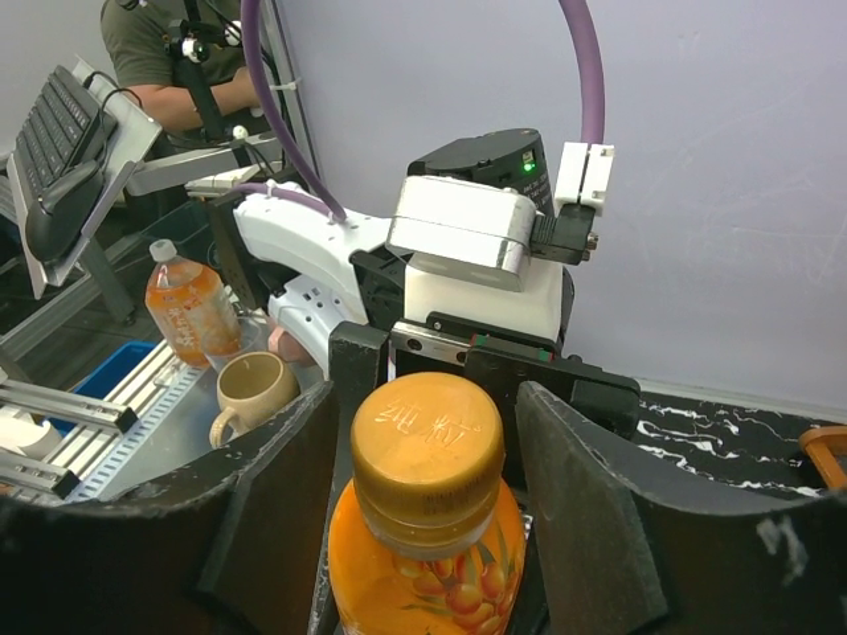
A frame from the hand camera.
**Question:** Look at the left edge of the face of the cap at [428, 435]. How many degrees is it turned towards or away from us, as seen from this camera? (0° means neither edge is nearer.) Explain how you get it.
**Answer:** Normal (right, down, forward): [-0.05, -0.75, -0.66]
Result: Away by 3°.

